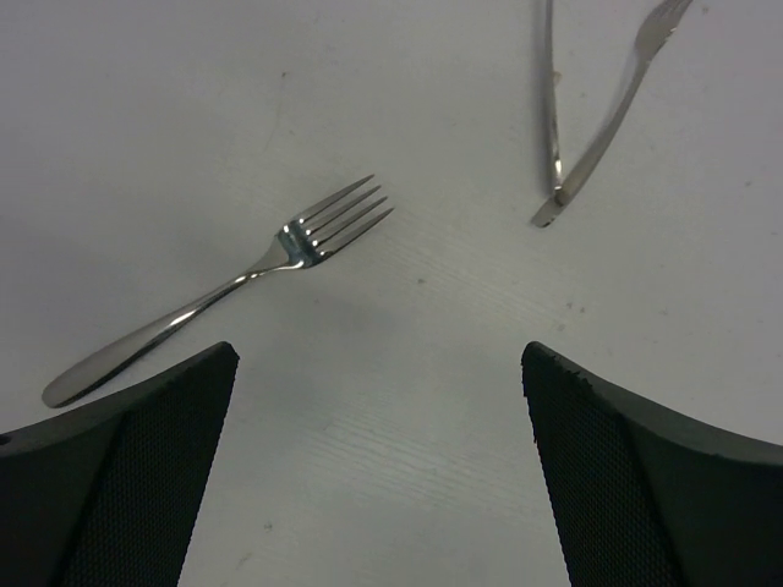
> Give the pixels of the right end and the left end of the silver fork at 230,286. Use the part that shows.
383,193 and 44,401
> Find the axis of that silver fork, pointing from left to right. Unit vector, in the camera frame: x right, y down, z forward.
x=0.84, y=-0.53, z=0.07
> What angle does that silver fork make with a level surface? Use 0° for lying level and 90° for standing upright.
0 degrees
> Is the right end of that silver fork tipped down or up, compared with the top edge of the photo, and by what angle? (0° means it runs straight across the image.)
32 degrees up
